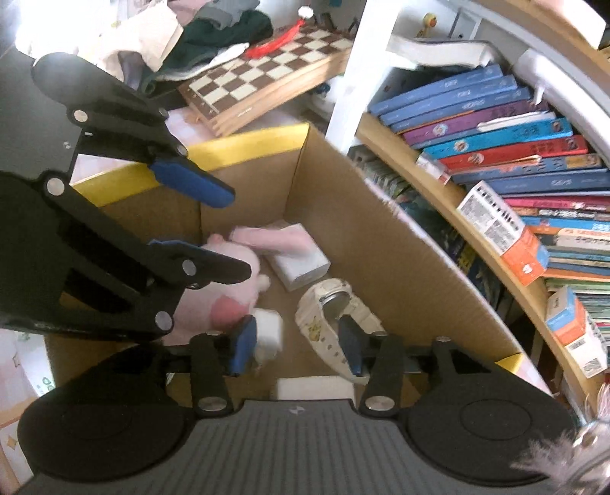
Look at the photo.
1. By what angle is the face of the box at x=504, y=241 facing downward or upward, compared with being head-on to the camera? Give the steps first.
Normal (right, down, forward): x=-0.71, y=0.30, z=-0.64
Result: down by 16°
